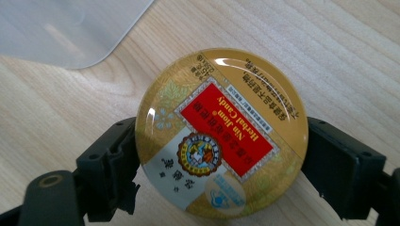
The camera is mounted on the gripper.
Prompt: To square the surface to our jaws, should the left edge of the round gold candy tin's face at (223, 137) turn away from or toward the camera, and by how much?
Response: Turn it toward the camera by 5 degrees

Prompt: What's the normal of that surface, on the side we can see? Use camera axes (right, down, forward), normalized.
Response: x=-0.07, y=0.01, z=-1.00

